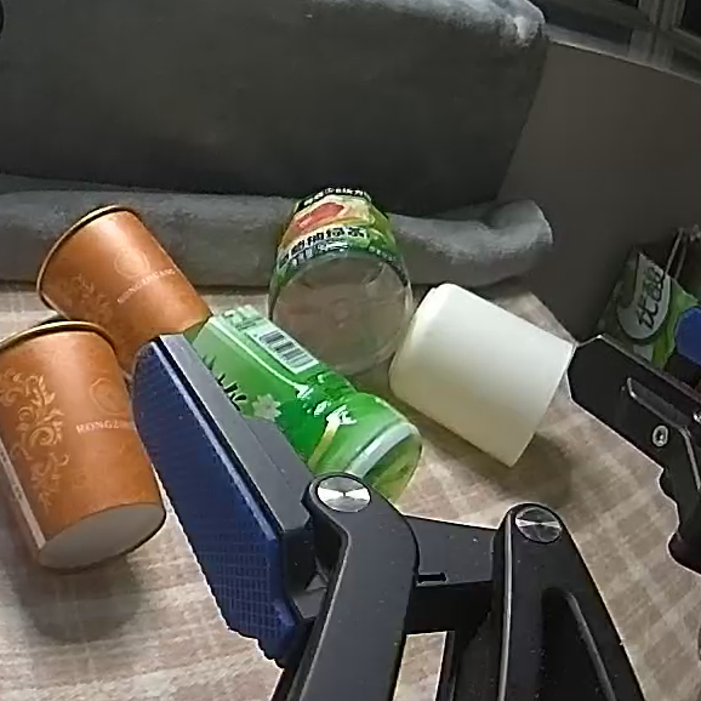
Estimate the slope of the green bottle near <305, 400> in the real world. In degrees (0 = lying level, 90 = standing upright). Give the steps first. Ends: right <410, 480>; left <198, 320>
Axis, left to right (right, down, forward): [0.76, 0.49, -0.43]
Up: [0.35, -0.78, -0.51]
Result: 6°
